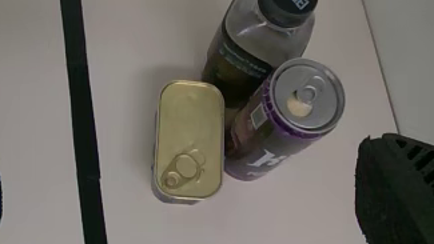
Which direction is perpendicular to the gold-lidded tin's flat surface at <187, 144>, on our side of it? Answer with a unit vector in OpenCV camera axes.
(0.21, -0.27, -0.94)
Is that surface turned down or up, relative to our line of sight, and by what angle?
14 deg up
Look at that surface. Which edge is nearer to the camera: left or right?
The left edge
